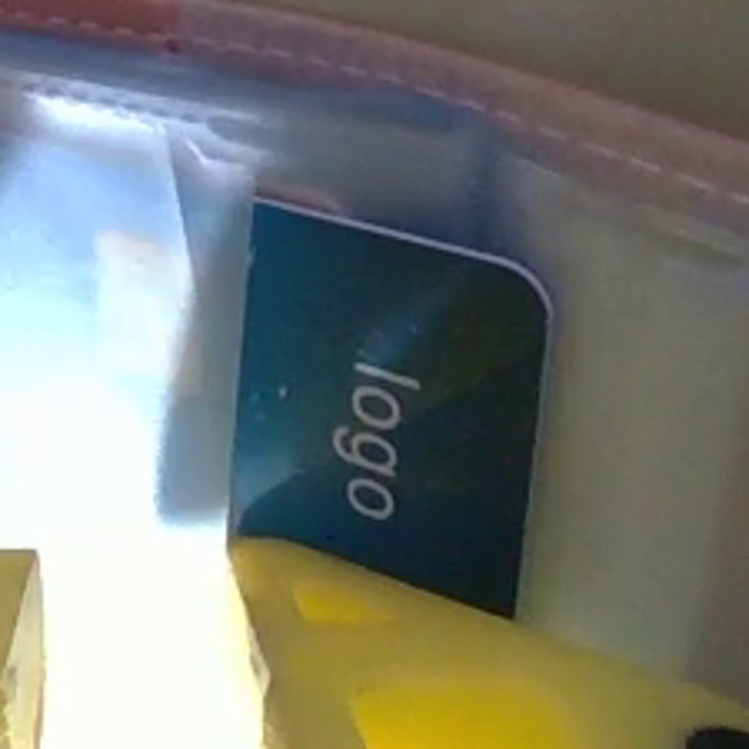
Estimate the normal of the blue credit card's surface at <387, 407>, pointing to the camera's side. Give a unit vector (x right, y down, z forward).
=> (-0.43, 0.43, -0.79)
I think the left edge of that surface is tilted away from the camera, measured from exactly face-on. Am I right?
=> yes
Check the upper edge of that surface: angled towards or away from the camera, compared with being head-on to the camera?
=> towards
